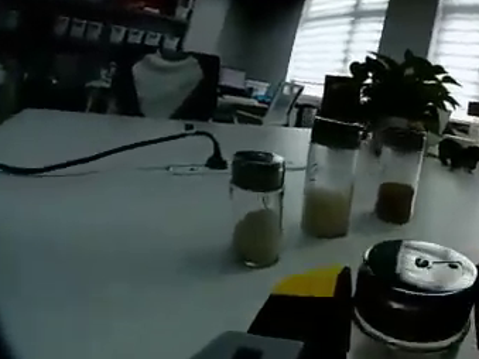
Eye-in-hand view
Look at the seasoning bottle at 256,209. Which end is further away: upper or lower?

Lower

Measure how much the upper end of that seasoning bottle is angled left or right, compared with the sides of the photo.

Right by 1°

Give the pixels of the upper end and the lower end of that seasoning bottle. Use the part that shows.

259,152 and 257,266

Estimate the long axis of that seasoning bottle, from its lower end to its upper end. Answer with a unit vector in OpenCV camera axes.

x=0.06, y=-0.97, z=-0.26

